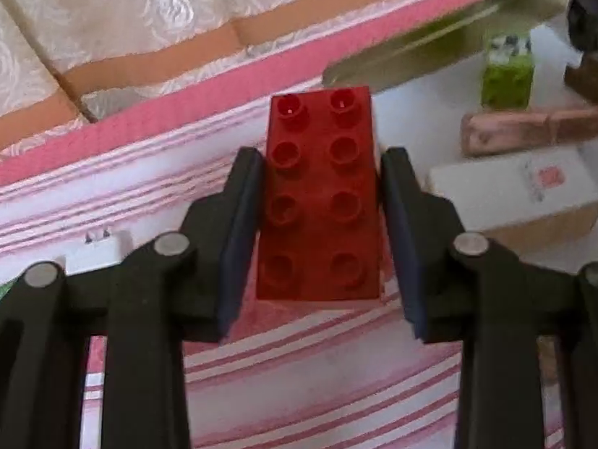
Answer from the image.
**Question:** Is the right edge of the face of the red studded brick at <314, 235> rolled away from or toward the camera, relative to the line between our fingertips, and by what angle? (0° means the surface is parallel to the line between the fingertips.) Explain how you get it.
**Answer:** Normal (right, down, forward): [-0.22, -0.28, -0.93]
Line between the fingertips: [1.00, 0.01, -0.03]
Result: 11° toward.

